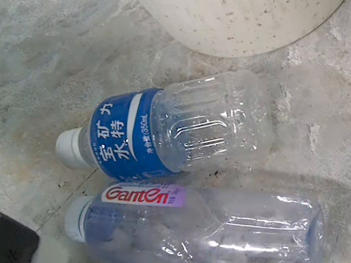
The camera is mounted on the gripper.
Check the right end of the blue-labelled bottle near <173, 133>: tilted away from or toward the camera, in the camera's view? Toward
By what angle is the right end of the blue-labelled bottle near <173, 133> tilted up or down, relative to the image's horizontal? Up by 8°
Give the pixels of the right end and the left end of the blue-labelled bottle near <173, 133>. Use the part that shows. <272, 120> and <55, 148>
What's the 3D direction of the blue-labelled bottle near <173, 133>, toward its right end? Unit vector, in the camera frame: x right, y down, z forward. [0.93, -0.13, -0.36]
